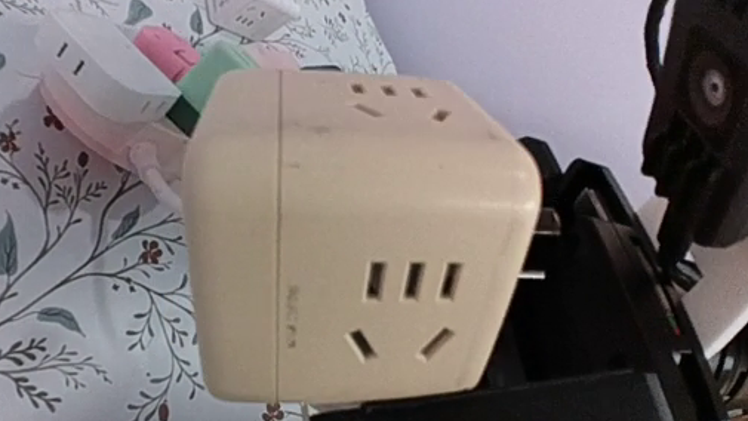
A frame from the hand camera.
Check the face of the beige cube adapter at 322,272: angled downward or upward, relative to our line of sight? down
